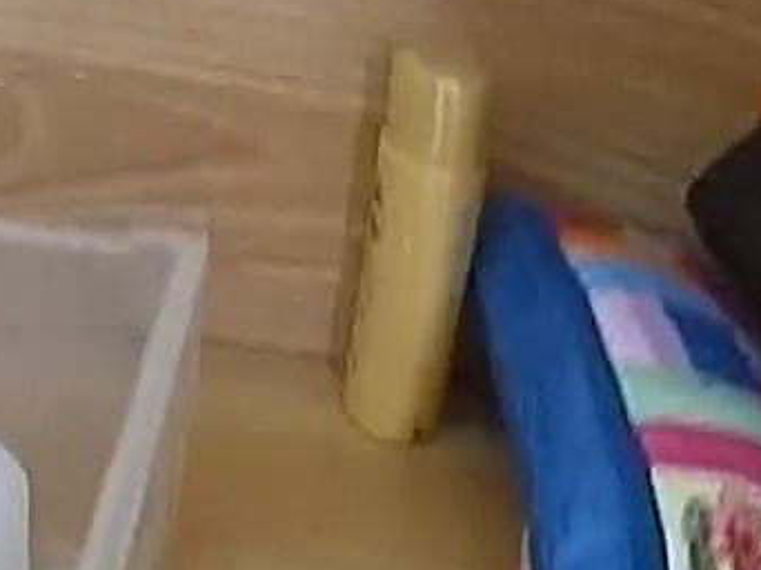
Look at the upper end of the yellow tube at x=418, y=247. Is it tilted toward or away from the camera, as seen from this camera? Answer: toward the camera
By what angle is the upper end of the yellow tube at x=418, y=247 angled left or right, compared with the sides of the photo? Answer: 9 deg right
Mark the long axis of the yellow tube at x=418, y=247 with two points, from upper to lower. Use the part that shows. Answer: x=446, y=56 and x=382, y=438
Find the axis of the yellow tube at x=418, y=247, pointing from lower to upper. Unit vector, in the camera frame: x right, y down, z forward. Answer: [0.18, -0.91, -0.38]
